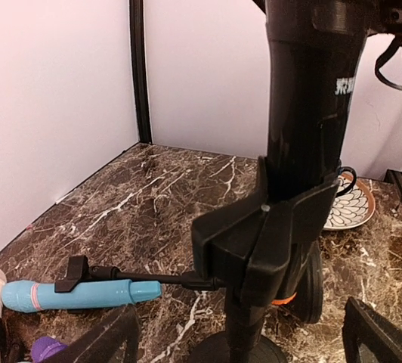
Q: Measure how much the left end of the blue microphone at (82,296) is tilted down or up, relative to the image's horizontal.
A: 2° down
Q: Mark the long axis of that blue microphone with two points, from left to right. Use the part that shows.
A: (1,297) and (161,290)
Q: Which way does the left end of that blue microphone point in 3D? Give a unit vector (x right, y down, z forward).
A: x=-0.99, y=0.12, z=-0.08
